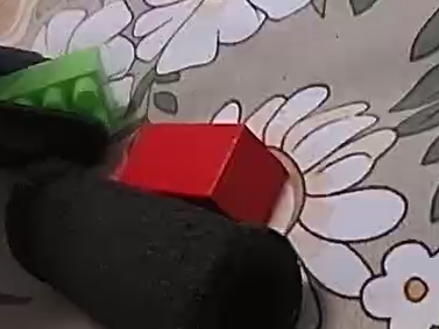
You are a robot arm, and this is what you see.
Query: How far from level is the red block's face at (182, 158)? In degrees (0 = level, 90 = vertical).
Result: 10 deg
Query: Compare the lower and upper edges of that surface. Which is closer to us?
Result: Lower
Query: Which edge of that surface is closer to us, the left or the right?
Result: Right
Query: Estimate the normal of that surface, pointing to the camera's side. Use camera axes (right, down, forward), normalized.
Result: x=-0.56, y=-0.57, z=-0.60
